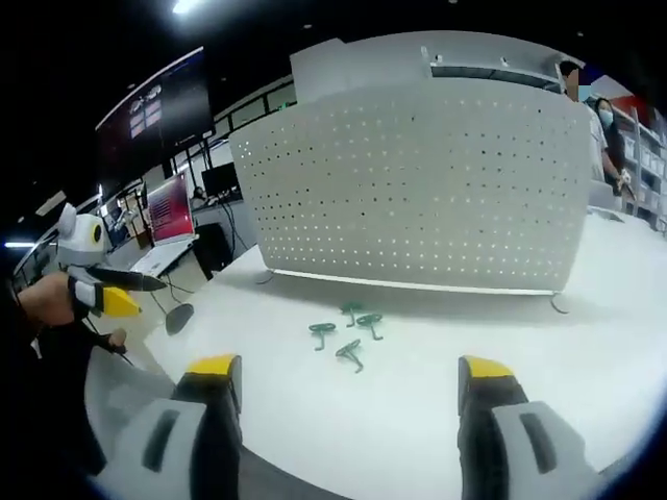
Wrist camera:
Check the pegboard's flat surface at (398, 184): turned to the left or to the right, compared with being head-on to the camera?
left
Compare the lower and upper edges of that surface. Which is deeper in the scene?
lower
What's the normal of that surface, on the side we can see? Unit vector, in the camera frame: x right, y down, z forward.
x=-0.42, y=0.48, z=-0.77
